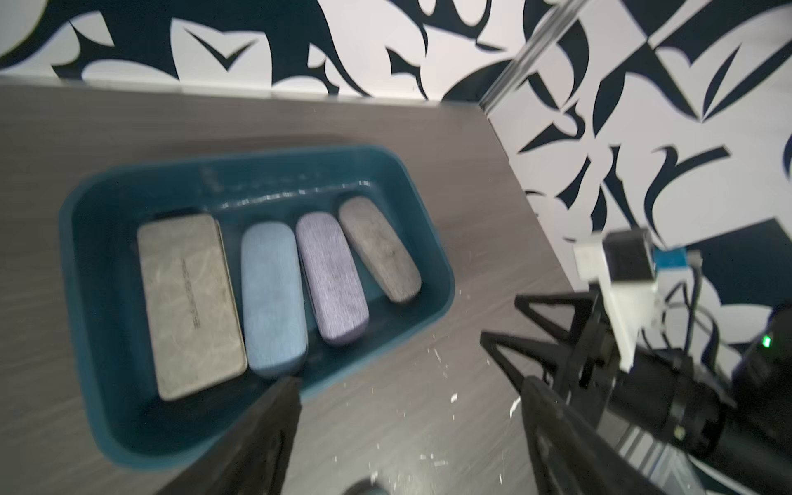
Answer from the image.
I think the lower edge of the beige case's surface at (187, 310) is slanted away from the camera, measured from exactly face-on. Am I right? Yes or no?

no

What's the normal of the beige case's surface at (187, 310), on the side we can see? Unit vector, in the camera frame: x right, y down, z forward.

[0.44, -0.37, -0.82]

